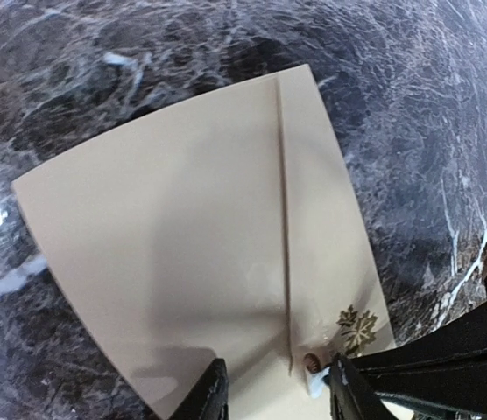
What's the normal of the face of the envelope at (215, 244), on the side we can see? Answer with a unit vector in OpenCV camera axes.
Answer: (0.40, 0.01, -0.92)
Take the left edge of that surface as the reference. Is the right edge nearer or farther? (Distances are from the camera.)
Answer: Farther
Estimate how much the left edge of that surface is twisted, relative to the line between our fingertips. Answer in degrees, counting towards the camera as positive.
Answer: 30
